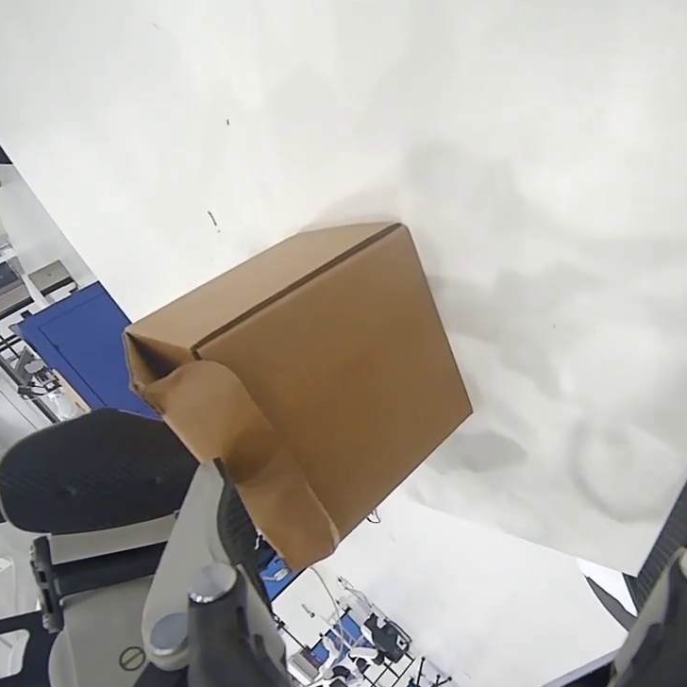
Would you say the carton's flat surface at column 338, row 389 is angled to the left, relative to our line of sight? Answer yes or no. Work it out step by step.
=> Normal (right, down, forward): (0.50, 0.04, -0.87)
Result: no
